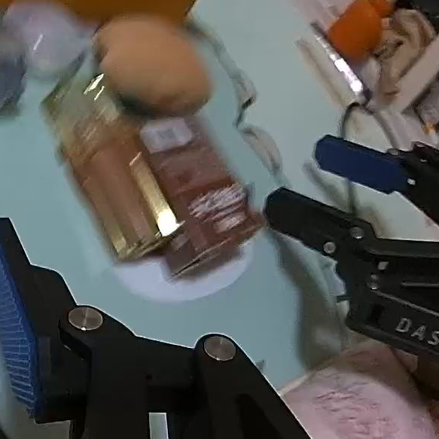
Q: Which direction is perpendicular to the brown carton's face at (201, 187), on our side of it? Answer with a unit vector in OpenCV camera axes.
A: x=0.63, y=-0.46, z=-0.63
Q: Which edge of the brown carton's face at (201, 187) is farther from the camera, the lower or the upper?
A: Upper
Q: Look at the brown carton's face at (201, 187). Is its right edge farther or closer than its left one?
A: Farther
